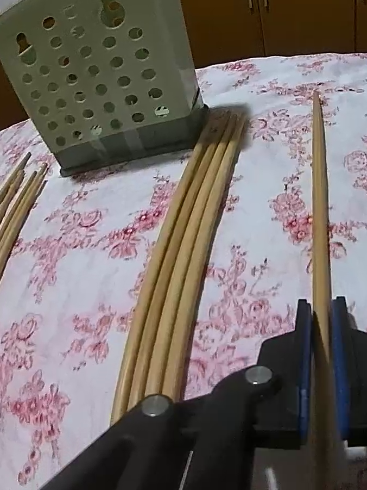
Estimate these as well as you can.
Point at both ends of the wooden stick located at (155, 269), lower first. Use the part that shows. (118, 425) and (214, 119)
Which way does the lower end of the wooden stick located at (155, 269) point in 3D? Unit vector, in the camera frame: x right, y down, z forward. [-0.26, 0.81, -0.53]
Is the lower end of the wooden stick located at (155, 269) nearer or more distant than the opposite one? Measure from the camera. Nearer
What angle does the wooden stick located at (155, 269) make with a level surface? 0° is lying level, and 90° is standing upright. 2°
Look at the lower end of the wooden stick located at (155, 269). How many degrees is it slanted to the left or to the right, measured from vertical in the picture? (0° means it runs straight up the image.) 18° left
